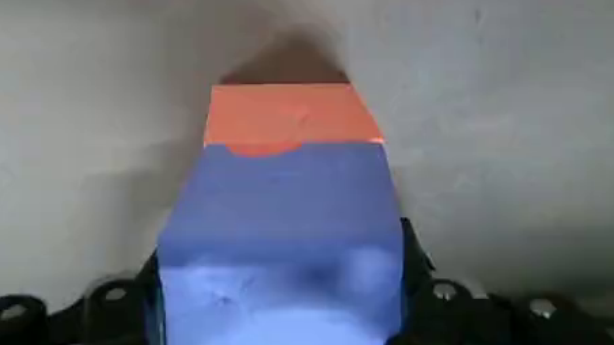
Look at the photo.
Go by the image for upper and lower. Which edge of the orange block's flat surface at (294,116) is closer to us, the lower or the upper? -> Lower.
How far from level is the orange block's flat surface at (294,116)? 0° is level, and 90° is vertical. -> 87 degrees.
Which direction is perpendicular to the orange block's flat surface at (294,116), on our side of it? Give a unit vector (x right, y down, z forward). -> (0.02, -0.91, -0.42)
